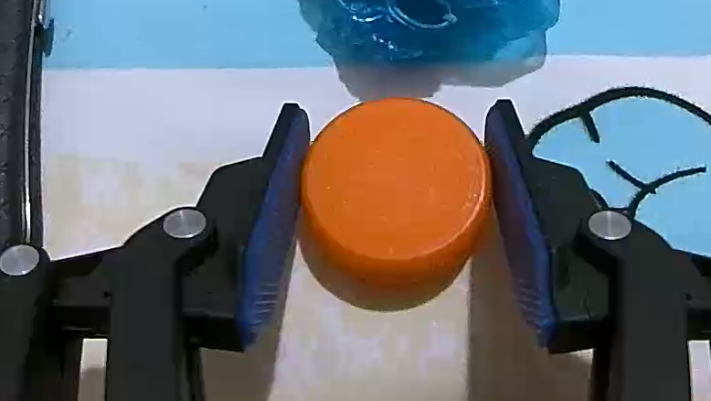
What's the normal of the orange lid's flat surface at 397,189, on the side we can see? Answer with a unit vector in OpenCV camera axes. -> [-0.07, -0.33, -0.94]
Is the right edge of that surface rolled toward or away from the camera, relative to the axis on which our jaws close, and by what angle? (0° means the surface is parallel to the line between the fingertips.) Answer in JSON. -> {"direction": "toward", "degrees": 2}
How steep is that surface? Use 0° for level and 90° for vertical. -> 4°
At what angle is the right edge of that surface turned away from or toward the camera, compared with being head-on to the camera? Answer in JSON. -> {"direction": "toward", "degrees": 1}
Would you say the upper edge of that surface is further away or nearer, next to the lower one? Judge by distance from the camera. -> further away
